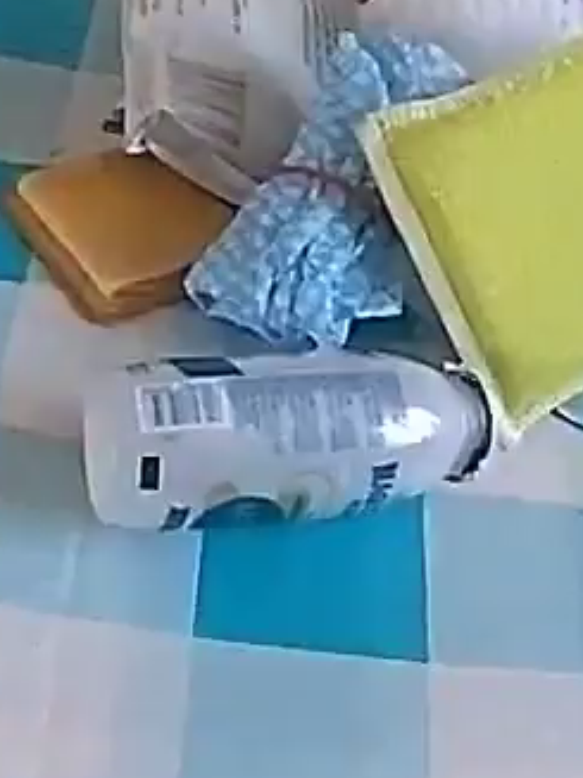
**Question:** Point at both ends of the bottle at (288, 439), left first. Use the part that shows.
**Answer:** (84, 455) and (490, 415)

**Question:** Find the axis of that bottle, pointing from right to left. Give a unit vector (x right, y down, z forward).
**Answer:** [-0.94, 0.08, -0.33]

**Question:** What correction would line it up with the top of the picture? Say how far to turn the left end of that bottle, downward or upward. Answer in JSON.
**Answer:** {"turn": "up", "degrees": 6}

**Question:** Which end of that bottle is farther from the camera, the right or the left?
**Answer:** Right

